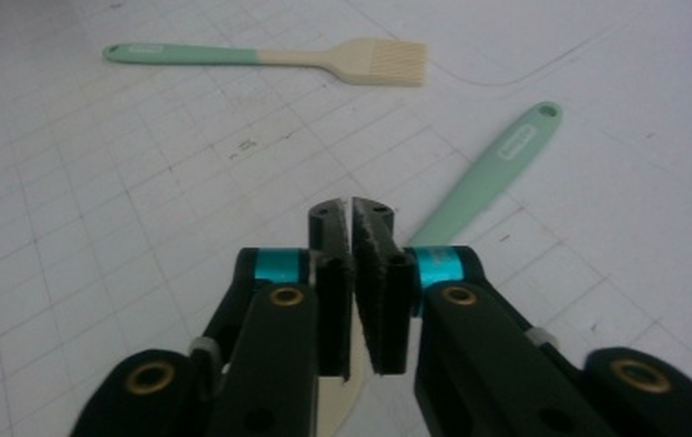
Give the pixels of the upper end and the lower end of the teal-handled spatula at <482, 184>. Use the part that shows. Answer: <556, 105> and <417, 251>
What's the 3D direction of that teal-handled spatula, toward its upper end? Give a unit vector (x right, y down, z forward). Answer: [0.69, -0.65, 0.33]
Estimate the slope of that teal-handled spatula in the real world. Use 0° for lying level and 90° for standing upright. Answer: 1°
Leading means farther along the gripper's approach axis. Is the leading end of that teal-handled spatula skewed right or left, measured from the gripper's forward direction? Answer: Right
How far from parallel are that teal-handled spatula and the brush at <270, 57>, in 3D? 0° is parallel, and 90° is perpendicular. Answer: 56°
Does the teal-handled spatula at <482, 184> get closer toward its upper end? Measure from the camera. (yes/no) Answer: No
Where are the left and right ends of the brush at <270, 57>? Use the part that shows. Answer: <104, 54> and <425, 62>
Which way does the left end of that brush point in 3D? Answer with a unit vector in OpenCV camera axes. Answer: [-0.99, -0.12, 0.12]
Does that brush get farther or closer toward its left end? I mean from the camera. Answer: Farther
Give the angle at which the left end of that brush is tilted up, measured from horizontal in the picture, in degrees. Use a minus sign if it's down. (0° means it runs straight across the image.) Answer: 1
